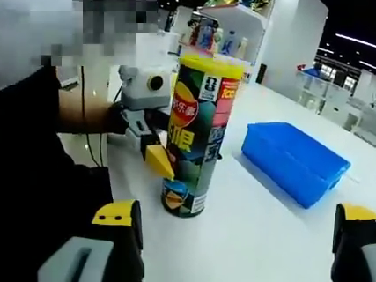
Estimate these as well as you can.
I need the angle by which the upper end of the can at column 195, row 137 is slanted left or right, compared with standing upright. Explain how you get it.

Ends: upper column 211, row 58; lower column 184, row 217
Axis, lower to upper (right, down, forward): x=0.13, y=-0.85, z=-0.50
Up: x=0.17, y=-0.84, z=-0.51
Result: left by 3°

